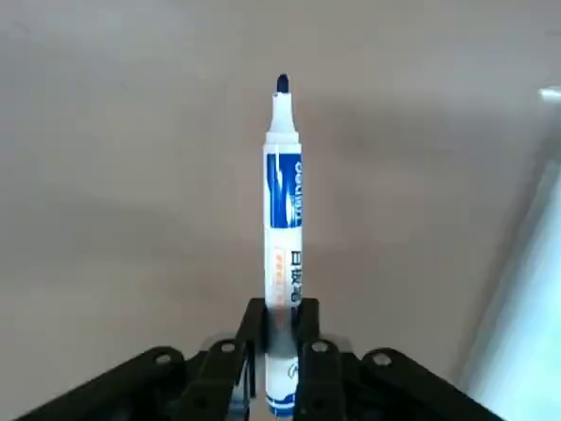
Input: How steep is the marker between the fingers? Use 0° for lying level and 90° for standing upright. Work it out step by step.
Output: Ends: upper <283, 74>; lower <281, 416>
Axis, lower to upper (right, down, forward): x=0.00, y=-0.99, z=-0.14
Up: x=0.03, y=0.33, z=-0.95
Result: 11 degrees
